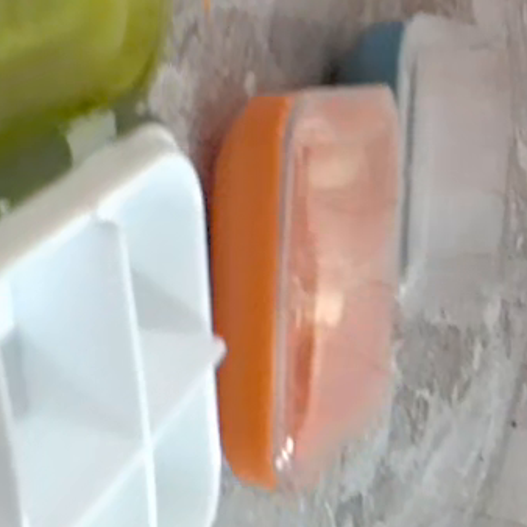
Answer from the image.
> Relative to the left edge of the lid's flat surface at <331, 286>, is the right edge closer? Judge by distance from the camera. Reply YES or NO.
NO
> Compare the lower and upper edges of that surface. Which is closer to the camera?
The upper edge
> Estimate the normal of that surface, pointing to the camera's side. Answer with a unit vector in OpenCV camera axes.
[0.90, 0.11, -0.42]
